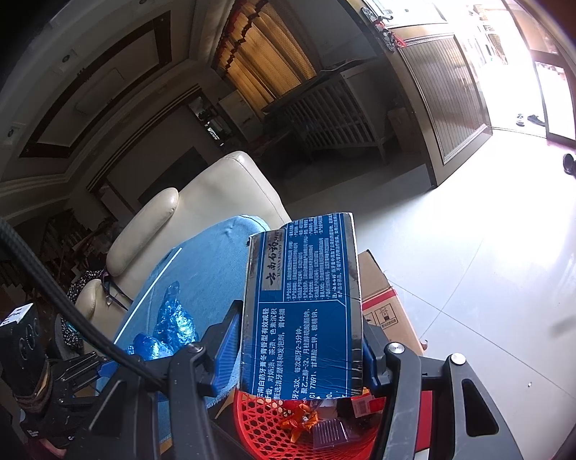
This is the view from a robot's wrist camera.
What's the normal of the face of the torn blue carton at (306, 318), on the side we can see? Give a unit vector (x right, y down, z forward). (-0.23, -0.54, -0.81)
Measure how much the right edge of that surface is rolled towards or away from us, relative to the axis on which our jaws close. 13 degrees towards
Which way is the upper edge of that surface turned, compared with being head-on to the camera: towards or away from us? away
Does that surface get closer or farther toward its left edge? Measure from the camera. farther
